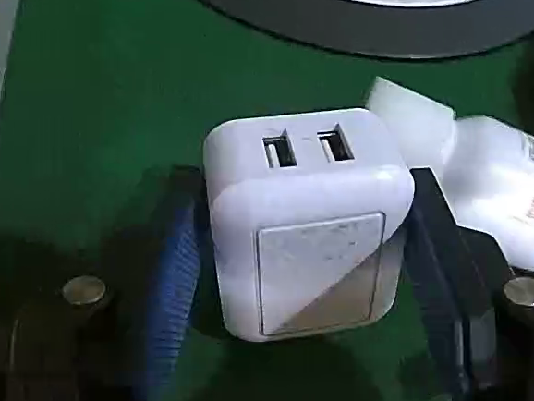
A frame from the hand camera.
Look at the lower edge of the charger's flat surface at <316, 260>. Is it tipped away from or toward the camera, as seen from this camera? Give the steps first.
Normal (right, down, forward): x=0.12, y=0.67, z=-0.73
Result: away from the camera
